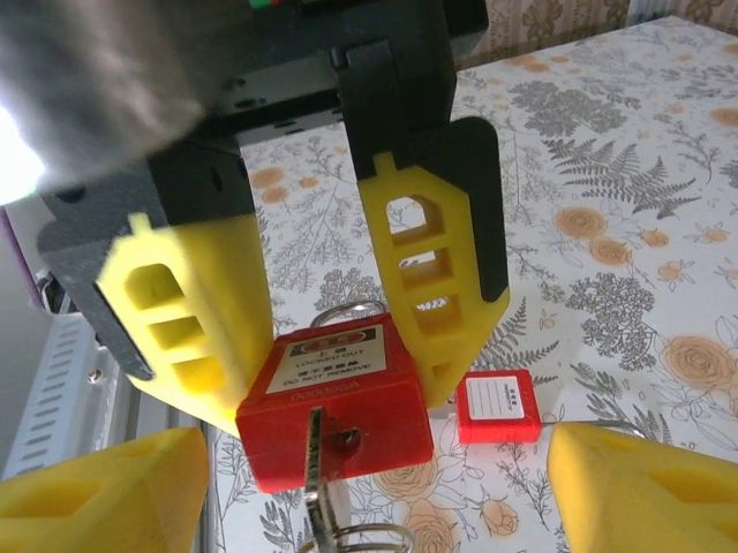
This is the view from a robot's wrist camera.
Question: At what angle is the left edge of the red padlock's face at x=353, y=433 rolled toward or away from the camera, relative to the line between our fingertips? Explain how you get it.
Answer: Normal (right, down, forward): [0.01, 0.23, -0.97]
Line between the fingertips: [1.00, -0.02, -0.01]
Result: Toward the camera by 1°.

